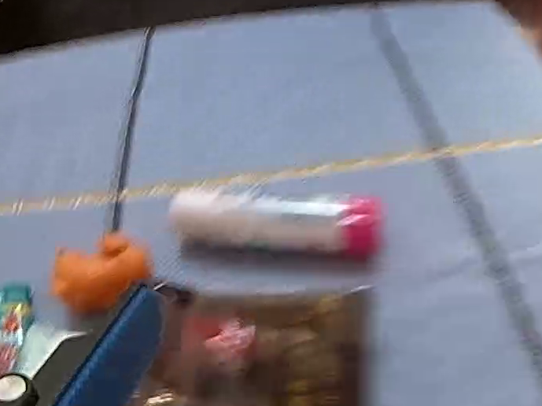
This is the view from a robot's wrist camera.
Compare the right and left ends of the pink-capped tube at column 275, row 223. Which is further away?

the left end

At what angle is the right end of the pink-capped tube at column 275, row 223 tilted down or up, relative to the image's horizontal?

down by 5 degrees

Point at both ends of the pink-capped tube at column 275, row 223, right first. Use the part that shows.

column 382, row 231 and column 169, row 213

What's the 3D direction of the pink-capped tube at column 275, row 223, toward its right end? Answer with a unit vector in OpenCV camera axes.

x=0.98, y=0.07, z=-0.21

